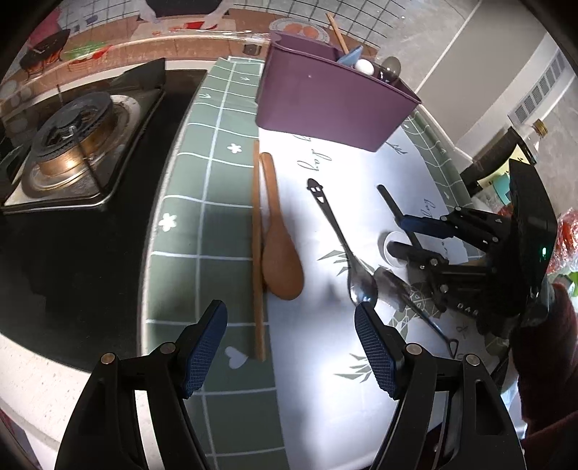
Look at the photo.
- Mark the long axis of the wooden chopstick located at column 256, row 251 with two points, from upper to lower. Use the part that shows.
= column 257, row 140 and column 262, row 361
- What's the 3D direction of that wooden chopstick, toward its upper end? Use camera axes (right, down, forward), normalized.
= (-0.08, -0.89, 0.45)
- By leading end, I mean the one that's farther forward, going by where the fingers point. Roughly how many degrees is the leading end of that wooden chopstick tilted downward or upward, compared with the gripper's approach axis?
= 50 deg up.
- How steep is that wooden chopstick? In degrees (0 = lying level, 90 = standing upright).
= 0 deg.
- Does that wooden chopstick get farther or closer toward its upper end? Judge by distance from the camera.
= Farther.
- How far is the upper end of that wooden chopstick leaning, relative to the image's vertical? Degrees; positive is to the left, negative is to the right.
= 1
